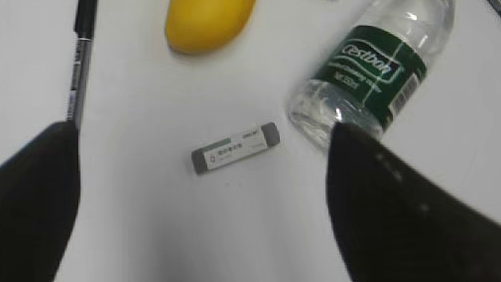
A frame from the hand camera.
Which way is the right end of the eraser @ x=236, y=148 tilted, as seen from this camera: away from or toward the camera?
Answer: Away
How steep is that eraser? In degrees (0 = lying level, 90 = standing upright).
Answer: 2 degrees
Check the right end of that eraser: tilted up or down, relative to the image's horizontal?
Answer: Up
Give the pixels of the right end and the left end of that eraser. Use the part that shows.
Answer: x=278, y=132 and x=193, y=164
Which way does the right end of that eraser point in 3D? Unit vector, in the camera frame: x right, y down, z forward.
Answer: [0.91, -0.34, 0.23]
